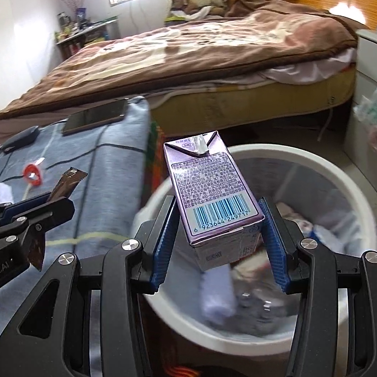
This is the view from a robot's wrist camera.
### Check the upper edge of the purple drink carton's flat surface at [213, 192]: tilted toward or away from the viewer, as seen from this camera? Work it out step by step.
Normal (right, down, forward): (-0.19, -0.55, -0.81)
Result: away from the viewer

